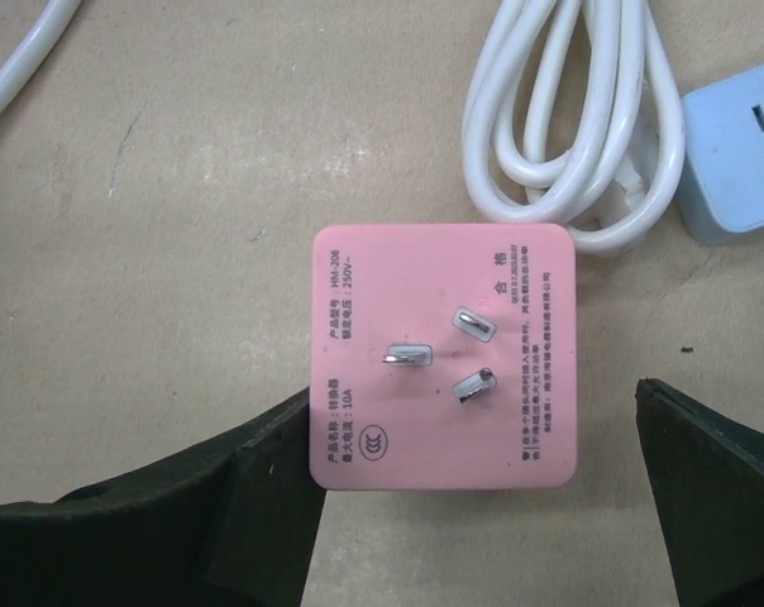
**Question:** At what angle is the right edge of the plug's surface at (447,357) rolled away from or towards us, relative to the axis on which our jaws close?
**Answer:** towards by 1 deg

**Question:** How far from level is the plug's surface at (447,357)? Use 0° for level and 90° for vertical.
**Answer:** 2 deg

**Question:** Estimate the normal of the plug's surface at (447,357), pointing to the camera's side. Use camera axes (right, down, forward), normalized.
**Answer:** x=-0.21, y=-0.10, z=-0.97

